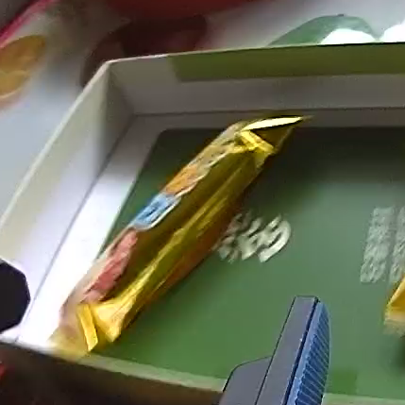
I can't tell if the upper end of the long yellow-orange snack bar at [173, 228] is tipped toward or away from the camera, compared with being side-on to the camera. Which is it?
away from the camera
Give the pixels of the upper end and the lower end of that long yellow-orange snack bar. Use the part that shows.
[287, 105] and [66, 354]
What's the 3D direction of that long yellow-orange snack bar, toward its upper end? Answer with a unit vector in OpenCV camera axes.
(0.65, -0.70, 0.30)
